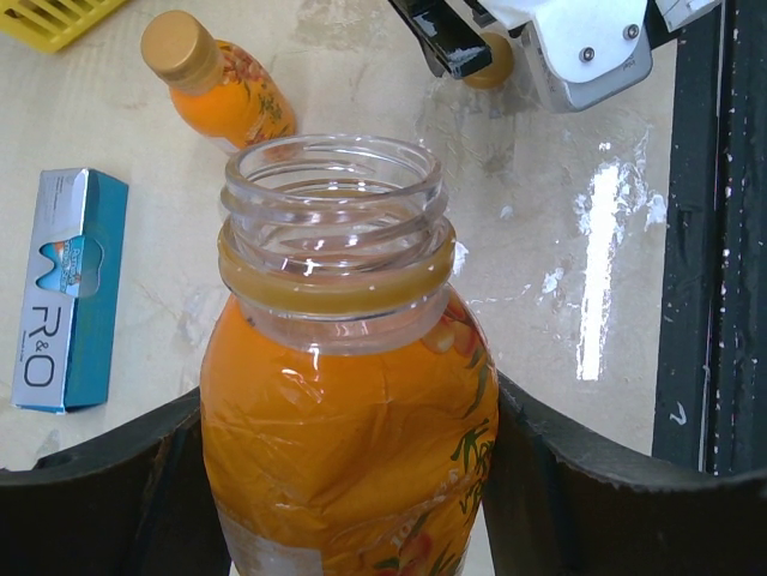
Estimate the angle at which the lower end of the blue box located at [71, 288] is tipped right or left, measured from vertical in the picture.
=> Left by 5°.
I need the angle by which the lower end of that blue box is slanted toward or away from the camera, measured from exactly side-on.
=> Toward the camera by 6°.
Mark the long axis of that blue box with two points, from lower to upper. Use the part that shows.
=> [60, 412] and [81, 167]
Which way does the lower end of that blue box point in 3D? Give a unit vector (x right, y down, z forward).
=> x=0.00, y=0.99, z=-0.13
